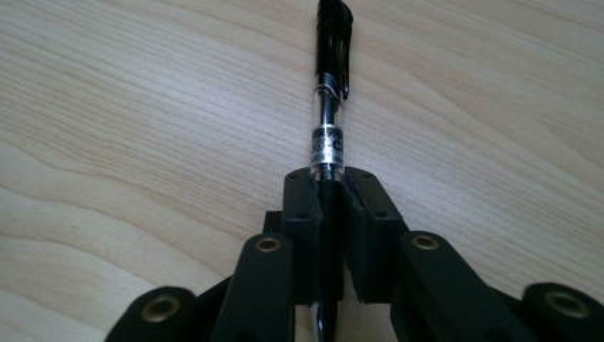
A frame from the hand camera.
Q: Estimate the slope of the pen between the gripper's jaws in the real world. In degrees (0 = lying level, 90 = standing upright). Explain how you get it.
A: Ends: upper (331, 0); lower (330, 341)
Axis, lower to upper (right, down, forward): (0.03, -0.95, 0.30)
Up: (0.04, -0.34, -0.94)
Result: 2 degrees
